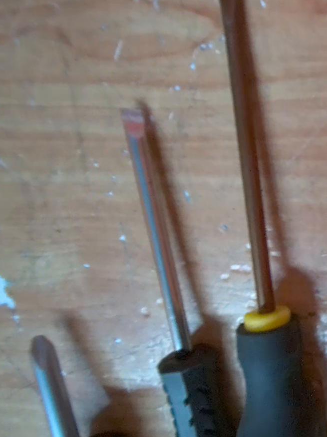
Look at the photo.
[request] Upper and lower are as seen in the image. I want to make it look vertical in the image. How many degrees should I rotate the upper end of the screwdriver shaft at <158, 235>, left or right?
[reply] Turn it 13 deg right.
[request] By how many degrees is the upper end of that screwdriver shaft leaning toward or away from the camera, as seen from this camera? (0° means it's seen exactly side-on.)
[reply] 3 deg toward the camera.
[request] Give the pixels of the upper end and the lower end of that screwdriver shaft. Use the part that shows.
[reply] <130, 109> and <185, 352>
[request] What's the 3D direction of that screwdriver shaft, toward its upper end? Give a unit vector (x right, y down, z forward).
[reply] [-0.18, -0.98, 0.00]
